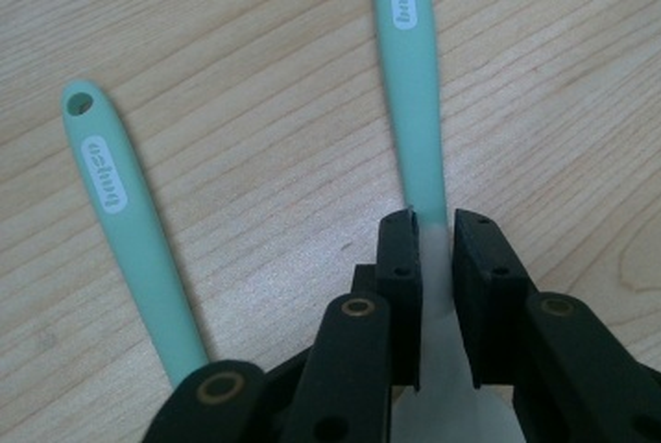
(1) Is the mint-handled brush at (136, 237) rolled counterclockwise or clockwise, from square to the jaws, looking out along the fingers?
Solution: CCW
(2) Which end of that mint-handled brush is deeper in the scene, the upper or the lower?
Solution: upper
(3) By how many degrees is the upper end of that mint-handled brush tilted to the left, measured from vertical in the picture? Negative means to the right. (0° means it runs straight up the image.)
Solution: 21
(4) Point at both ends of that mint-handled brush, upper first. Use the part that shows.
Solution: (78, 80) and (189, 378)
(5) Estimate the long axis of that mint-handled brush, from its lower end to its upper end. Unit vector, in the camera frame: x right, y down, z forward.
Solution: (-0.40, -0.89, 0.20)
